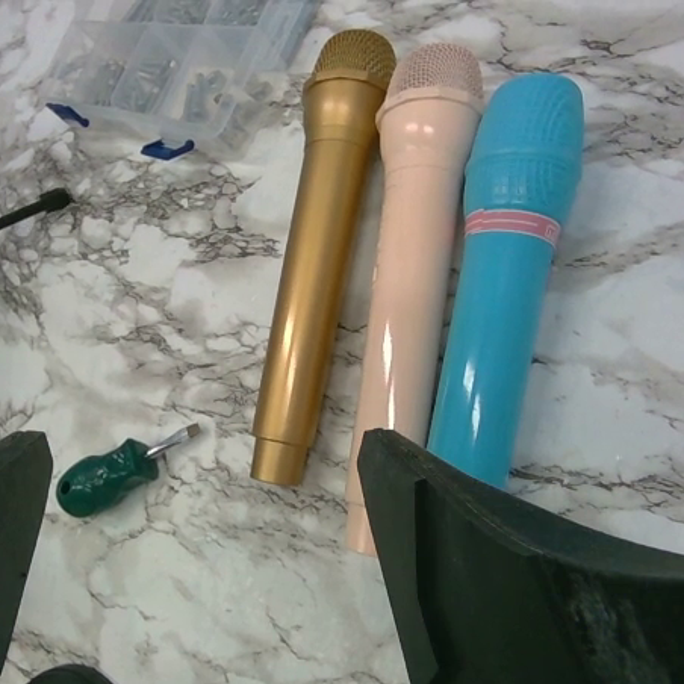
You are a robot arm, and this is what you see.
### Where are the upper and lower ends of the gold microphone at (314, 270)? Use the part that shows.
(354, 29) and (278, 484)

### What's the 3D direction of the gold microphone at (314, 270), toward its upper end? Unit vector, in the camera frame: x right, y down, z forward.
(0.15, -0.98, 0.15)

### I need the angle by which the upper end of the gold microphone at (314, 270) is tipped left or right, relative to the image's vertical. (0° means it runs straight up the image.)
10 deg right

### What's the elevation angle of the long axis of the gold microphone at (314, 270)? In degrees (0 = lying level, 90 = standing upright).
4 deg

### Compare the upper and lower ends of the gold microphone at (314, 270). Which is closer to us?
The lower end

